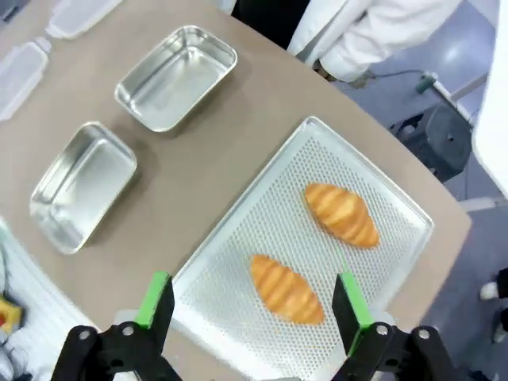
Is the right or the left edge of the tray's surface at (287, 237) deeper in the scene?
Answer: Right.
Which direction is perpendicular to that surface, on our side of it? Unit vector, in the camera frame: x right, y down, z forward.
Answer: x=0.08, y=-0.16, z=-0.98
